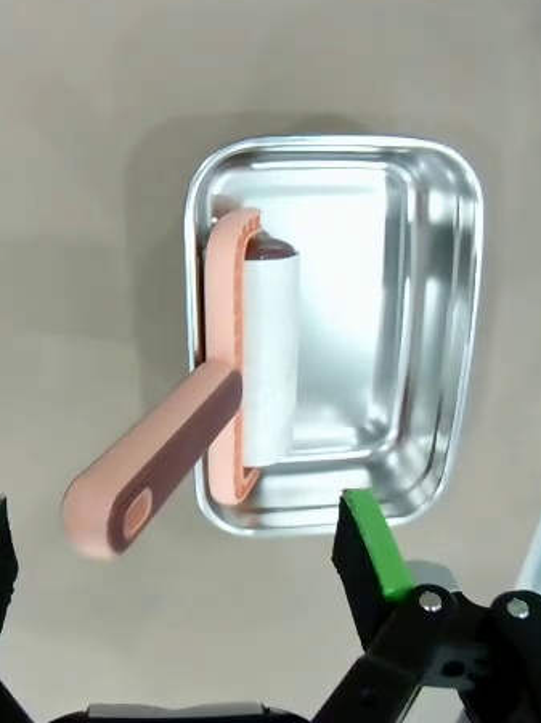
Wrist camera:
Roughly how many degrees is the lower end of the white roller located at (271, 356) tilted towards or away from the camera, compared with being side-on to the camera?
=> 18 degrees away.
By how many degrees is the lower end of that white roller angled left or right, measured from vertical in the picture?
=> 2 degrees left.
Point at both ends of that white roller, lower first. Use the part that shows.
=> (265, 467) and (275, 244)
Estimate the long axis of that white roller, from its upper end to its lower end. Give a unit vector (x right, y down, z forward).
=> [-0.04, 0.95, 0.30]
